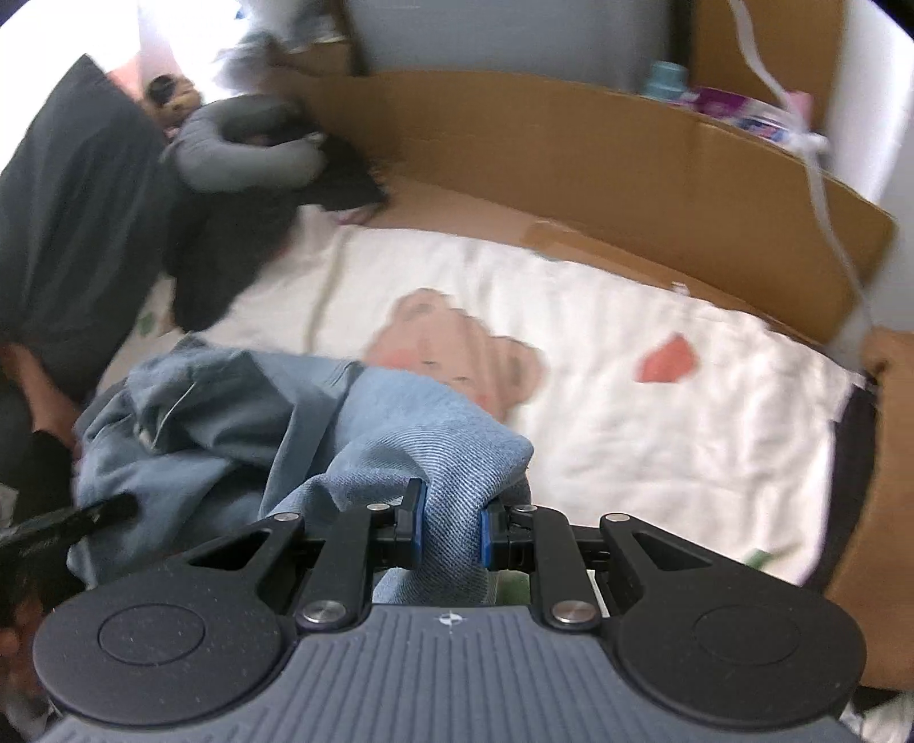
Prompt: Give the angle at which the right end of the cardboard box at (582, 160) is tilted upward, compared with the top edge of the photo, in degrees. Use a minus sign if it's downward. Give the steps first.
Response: Ends: right (855, 299); left (279, 107)
Result: -18

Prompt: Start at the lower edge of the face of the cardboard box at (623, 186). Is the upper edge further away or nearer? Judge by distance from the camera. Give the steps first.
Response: Normal (right, down, forward): (-0.65, 0.65, -0.38)
Result: nearer

